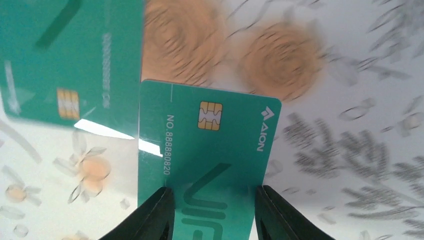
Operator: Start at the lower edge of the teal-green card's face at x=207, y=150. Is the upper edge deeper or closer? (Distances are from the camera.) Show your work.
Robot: Normal (right, down, forward): (-0.04, 0.33, -0.94)
Result: Closer.
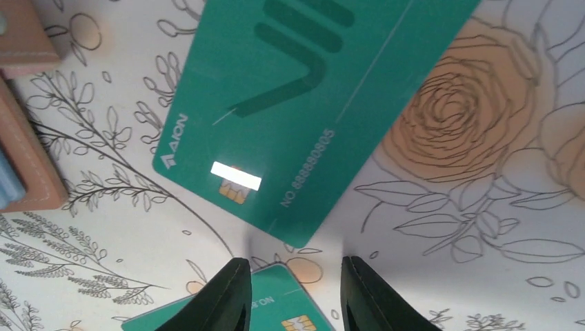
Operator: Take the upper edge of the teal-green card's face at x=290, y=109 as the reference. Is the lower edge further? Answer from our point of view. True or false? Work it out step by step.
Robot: Normal (right, down, forward): (-0.17, 0.38, -0.91)
Result: True.
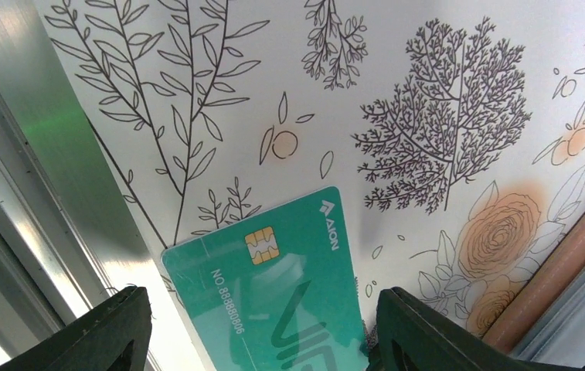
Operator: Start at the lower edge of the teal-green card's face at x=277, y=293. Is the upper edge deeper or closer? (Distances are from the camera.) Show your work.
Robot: Normal (right, down, forward): (0.37, 0.36, -0.85)
Result: Closer.
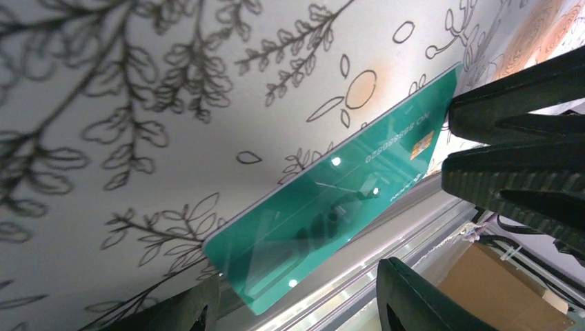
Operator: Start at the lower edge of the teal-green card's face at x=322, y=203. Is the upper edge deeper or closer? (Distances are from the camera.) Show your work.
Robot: Normal (right, down, forward): (0.61, 0.54, -0.58)
Result: Closer.
